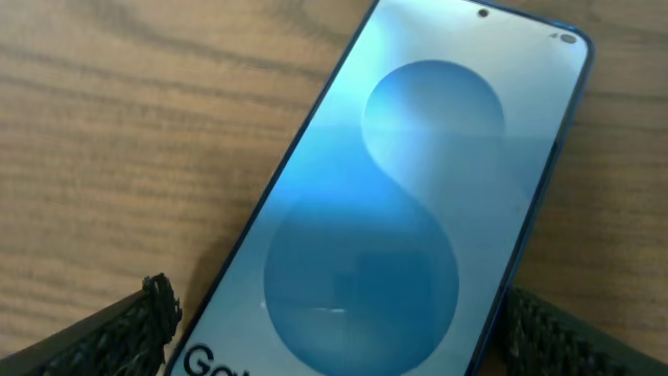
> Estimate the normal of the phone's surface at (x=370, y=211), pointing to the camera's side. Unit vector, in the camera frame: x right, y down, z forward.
(-0.08, -0.25, -0.97)
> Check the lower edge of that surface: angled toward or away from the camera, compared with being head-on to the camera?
Toward
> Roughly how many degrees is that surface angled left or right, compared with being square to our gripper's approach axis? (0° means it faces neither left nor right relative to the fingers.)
6 deg left
